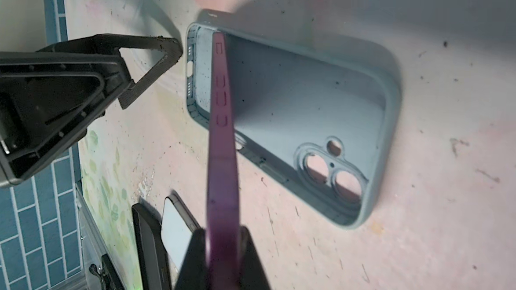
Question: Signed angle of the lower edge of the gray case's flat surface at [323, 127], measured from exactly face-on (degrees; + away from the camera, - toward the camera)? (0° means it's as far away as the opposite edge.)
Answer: 19

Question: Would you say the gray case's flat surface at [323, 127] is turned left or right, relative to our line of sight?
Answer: left

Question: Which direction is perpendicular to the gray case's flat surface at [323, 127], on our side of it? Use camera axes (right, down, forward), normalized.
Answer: [-0.68, 0.30, -0.66]

